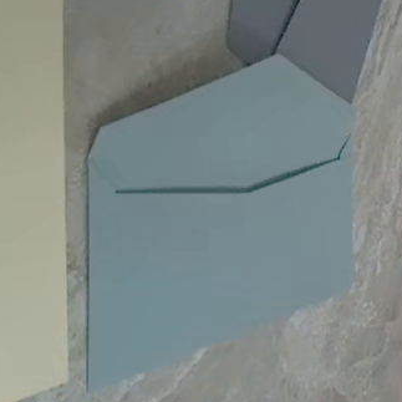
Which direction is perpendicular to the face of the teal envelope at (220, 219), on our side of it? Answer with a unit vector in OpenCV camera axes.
(0.70, 0.09, -0.71)
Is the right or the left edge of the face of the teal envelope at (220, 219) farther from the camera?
the right edge
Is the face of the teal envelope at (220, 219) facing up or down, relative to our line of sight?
down
